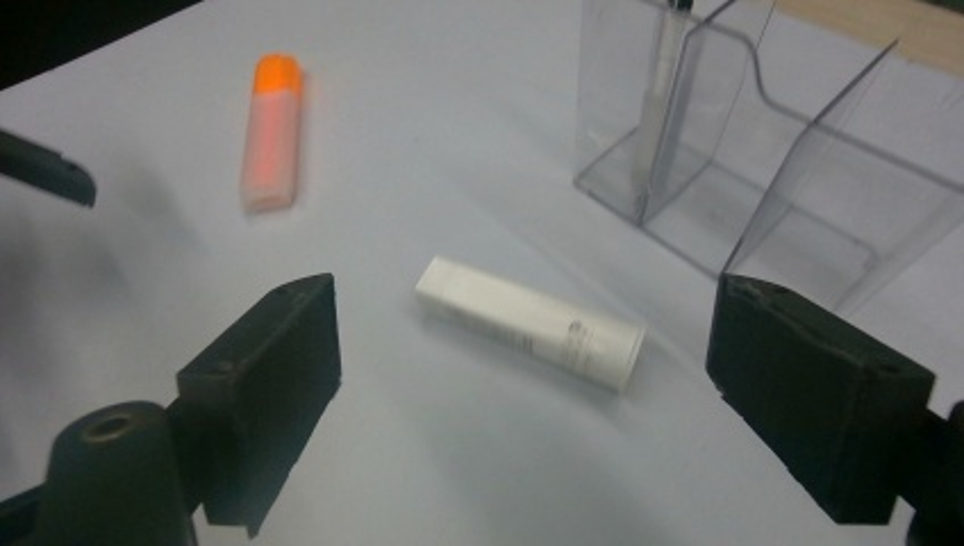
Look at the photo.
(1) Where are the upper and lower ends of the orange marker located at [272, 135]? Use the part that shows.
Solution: [280, 54] and [265, 212]
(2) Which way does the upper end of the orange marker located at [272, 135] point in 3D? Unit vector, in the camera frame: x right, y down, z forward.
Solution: x=-0.16, y=-0.84, z=0.52
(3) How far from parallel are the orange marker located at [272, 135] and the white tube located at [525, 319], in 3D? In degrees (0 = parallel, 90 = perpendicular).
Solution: 52 degrees.
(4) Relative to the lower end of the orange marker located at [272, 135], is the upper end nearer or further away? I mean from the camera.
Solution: Further away.
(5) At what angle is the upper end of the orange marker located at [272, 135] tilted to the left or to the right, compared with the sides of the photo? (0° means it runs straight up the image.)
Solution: 5 degrees right.
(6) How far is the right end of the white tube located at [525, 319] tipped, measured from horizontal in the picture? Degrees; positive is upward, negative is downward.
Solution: -23
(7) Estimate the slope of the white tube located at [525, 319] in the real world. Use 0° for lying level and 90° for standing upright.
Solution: 3 degrees.
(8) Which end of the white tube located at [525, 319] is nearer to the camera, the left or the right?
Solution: Right.
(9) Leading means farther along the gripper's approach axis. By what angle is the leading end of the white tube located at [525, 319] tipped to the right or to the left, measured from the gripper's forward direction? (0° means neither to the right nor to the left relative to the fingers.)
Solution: 62 degrees left.
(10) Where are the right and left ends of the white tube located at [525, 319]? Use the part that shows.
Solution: [634, 364] and [421, 275]
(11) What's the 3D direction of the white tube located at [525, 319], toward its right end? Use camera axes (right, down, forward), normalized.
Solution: x=0.86, y=0.34, z=-0.37
